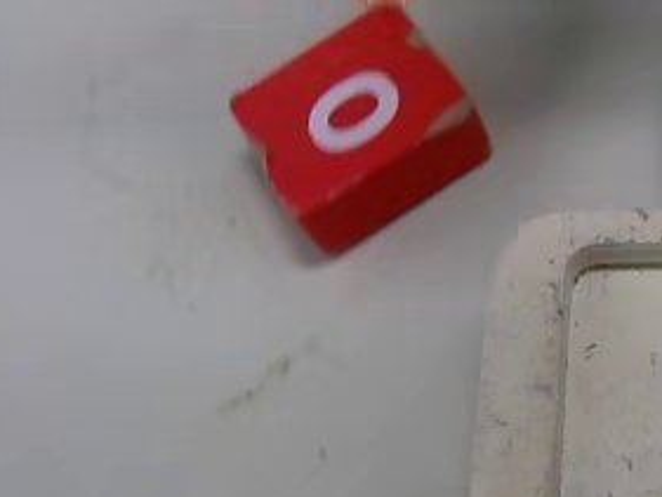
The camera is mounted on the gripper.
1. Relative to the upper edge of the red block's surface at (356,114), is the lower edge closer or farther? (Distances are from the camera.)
Closer.
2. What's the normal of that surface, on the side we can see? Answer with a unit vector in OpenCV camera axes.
(-0.47, -0.59, -0.66)
